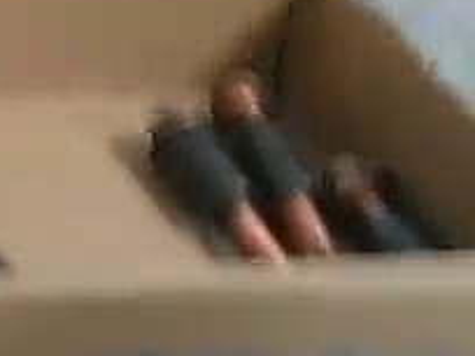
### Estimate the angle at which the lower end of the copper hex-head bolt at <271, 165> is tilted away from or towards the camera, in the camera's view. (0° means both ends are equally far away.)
Towards by 43°

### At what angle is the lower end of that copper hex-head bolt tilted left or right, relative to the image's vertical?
Right by 30°

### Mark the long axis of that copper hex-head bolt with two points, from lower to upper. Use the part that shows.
<323, 256> and <221, 78>

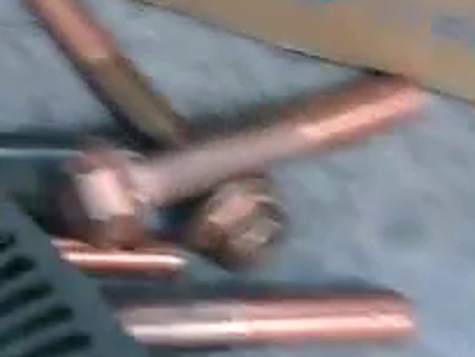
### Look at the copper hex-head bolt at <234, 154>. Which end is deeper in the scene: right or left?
Right

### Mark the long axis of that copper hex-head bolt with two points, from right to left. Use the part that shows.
<421, 89> and <63, 214>

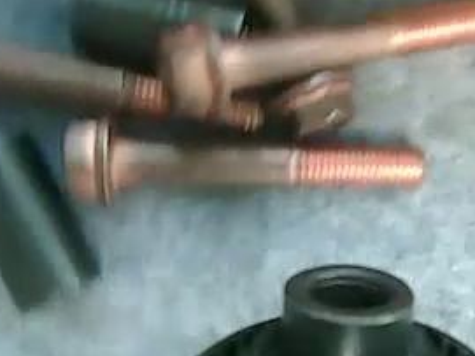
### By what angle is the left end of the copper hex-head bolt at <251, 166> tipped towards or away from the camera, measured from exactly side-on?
Towards by 3°

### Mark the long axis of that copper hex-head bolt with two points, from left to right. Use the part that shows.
<63, 162> and <424, 170>

